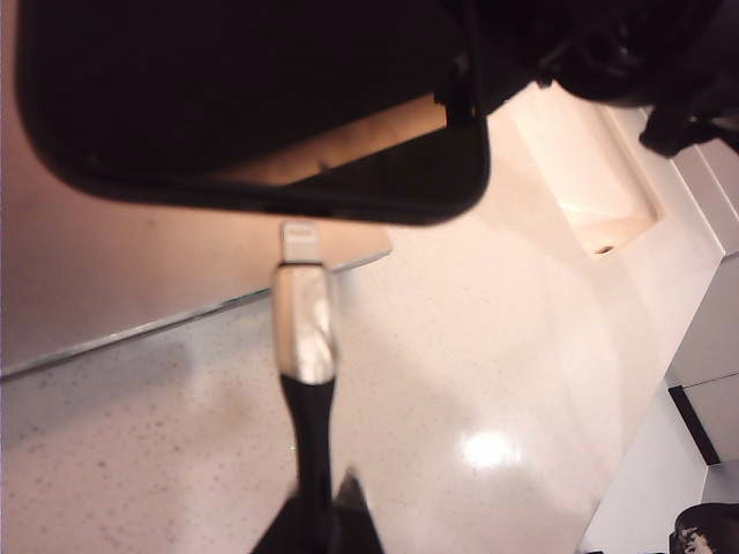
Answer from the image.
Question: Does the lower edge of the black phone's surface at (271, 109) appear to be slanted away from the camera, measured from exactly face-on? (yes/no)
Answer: no

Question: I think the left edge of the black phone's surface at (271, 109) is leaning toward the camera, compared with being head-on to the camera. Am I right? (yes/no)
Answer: yes

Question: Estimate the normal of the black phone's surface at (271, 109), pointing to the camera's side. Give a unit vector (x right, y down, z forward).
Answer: [0.40, -0.17, -0.90]

